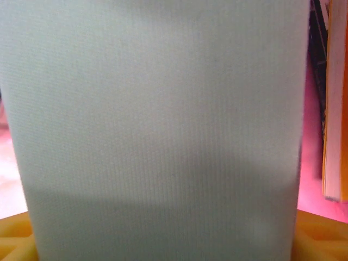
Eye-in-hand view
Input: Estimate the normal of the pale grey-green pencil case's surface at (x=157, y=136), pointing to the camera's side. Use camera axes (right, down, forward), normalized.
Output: [-0.04, 0.16, -0.99]
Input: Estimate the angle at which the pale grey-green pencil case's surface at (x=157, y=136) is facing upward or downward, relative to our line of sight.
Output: 11 deg down.
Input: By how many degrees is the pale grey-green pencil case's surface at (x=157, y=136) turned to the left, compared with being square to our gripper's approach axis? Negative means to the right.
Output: 3
